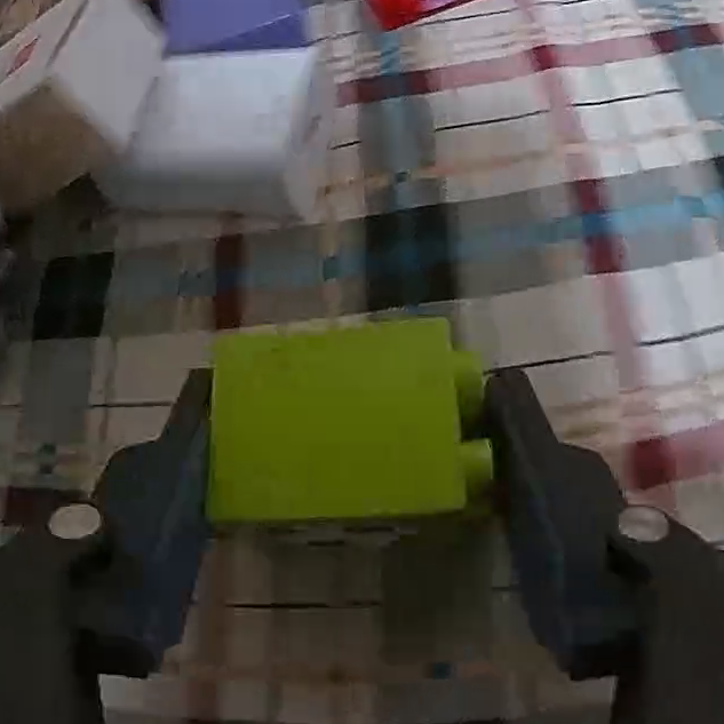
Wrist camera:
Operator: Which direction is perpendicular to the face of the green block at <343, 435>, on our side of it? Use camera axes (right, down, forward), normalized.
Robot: (-0.10, -0.34, -0.93)
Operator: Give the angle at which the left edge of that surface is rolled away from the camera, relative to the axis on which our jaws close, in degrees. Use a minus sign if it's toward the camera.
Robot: 7
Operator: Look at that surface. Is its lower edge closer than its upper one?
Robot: yes
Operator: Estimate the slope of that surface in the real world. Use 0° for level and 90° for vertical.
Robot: 9 deg
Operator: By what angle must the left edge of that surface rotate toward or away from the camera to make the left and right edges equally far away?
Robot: turn it toward the camera by 7 deg
